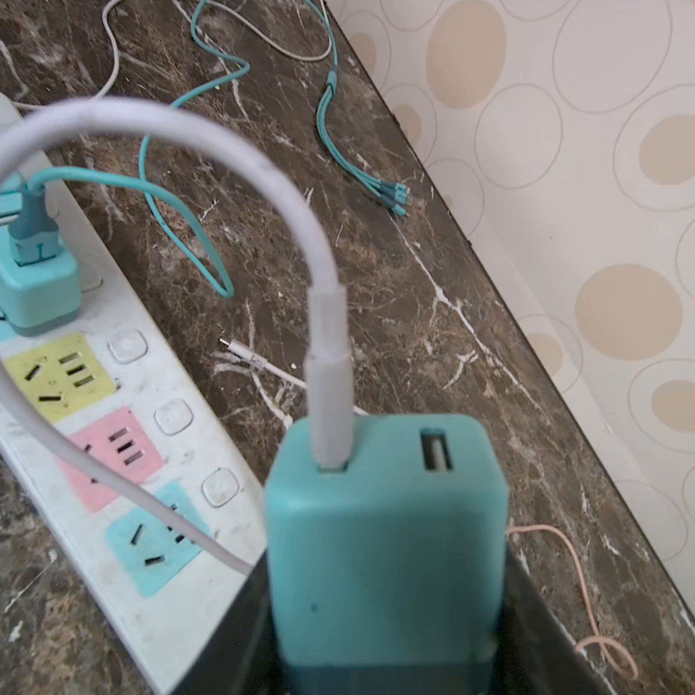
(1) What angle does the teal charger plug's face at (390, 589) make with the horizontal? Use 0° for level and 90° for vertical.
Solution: 50 degrees
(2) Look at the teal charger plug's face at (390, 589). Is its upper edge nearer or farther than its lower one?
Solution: nearer
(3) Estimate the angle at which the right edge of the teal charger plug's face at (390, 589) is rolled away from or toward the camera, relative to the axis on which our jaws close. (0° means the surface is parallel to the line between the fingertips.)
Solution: 1 degree away
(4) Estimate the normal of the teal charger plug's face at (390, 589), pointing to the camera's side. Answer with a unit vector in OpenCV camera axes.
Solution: (-0.07, 0.22, -0.97)
